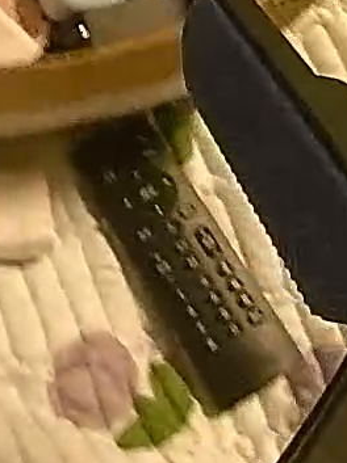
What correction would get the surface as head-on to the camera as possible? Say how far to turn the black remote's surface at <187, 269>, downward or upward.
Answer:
Turn it downward by 16 degrees
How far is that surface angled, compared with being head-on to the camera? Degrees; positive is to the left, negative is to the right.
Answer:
-15
